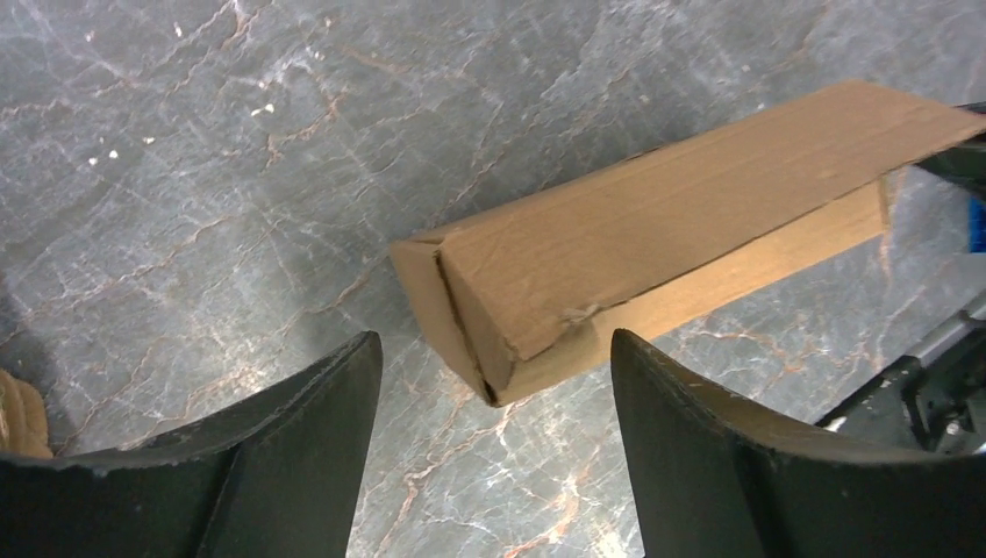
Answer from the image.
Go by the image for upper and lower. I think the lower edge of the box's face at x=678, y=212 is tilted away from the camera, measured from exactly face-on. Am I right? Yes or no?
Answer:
no
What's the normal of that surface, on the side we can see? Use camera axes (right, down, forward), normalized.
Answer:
x=-0.11, y=-0.63, z=-0.77
